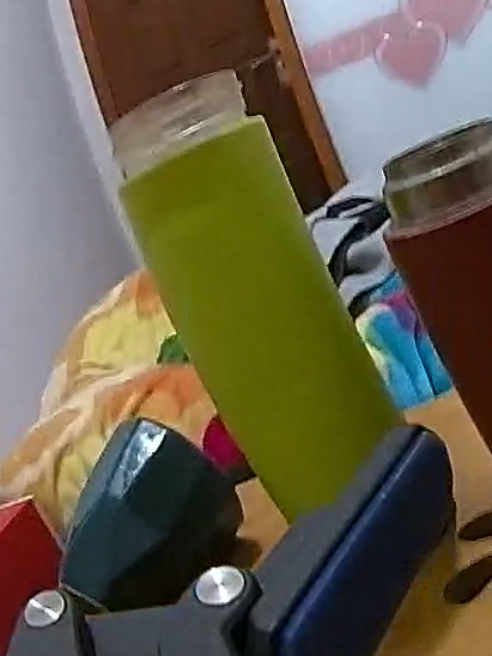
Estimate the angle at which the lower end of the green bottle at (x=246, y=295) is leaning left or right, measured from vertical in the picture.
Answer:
right by 24°
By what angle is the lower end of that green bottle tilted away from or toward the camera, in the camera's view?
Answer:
away from the camera by 8°
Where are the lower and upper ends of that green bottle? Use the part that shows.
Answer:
(x=347, y=490) and (x=171, y=88)
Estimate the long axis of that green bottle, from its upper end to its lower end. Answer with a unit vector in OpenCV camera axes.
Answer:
[0.44, 0.88, 0.17]
